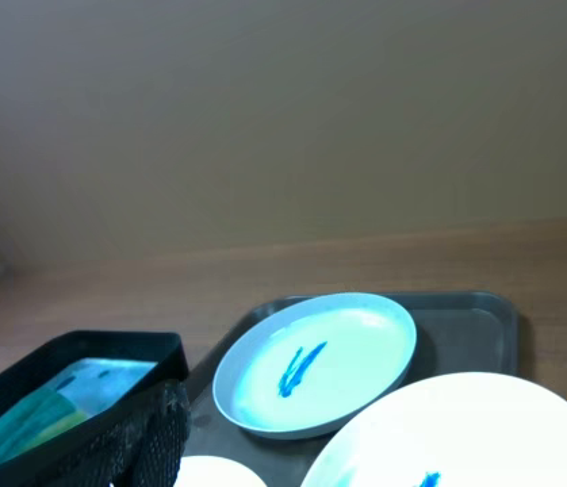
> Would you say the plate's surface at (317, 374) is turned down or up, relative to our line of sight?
up
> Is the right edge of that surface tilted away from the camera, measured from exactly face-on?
nope
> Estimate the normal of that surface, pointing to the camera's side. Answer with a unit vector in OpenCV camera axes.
(-0.30, -0.87, -0.39)
